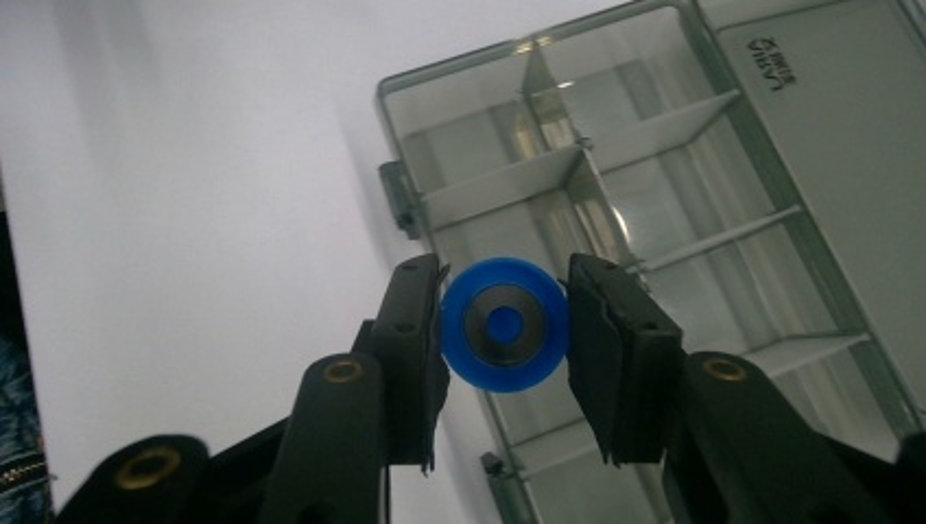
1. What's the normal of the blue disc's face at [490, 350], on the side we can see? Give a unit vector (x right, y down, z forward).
(-0.01, 0.03, -1.00)
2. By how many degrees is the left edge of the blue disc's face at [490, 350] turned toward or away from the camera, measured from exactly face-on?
toward by 3 degrees
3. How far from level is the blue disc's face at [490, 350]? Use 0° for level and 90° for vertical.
14 degrees
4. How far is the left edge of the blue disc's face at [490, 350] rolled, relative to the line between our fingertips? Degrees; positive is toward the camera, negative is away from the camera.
-1
